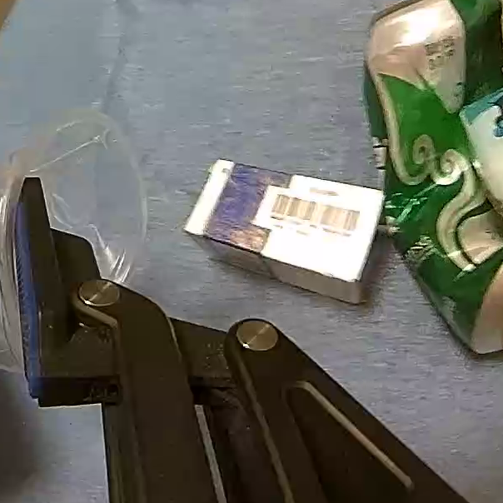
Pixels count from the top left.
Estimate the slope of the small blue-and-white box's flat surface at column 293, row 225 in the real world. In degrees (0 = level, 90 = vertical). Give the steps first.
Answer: Normal (right, down, forward): (-0.30, -0.26, -0.92)
Up: (-0.26, -0.28, -0.92)
Result: 3 degrees
